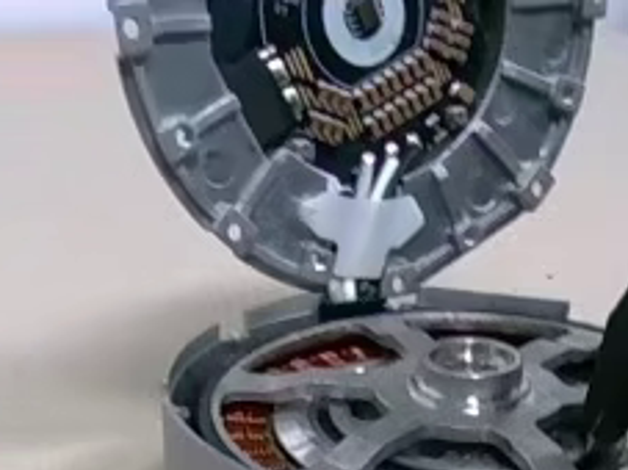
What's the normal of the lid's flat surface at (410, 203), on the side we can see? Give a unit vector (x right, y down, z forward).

(0.39, -0.24, -0.89)

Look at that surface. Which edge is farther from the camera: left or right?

Right.

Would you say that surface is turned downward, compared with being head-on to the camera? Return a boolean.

False

